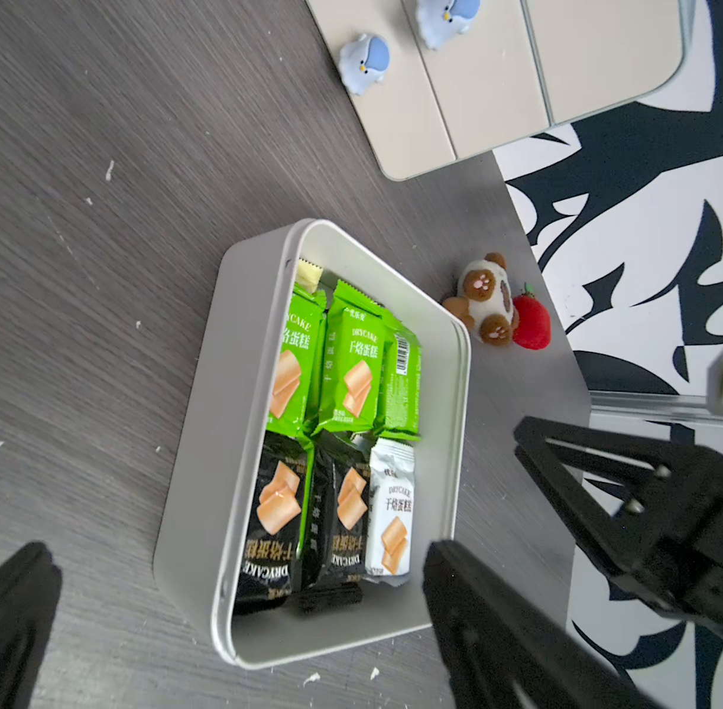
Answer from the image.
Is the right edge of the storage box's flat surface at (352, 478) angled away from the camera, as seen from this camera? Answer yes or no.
yes
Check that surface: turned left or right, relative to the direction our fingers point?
right
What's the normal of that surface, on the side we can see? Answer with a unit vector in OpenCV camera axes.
(0.79, -0.02, -0.61)
